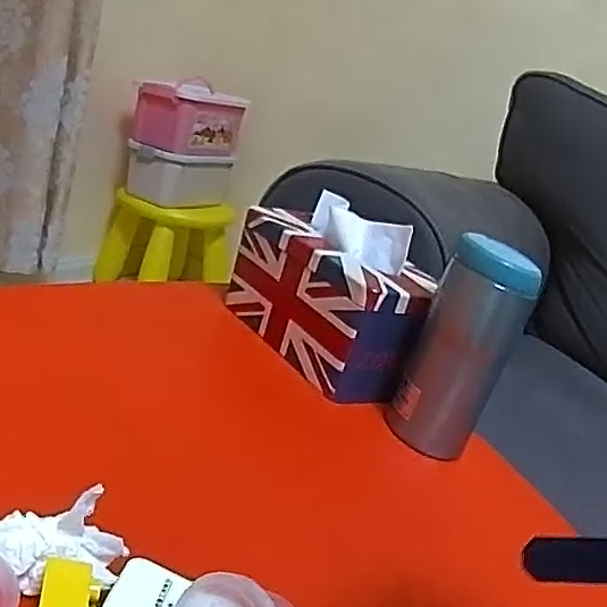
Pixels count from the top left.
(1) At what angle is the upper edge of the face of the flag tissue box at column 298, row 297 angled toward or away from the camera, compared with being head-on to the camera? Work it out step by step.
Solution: Normal (right, down, forward): [-0.76, -0.01, -0.65]
Result: away from the camera by 1°
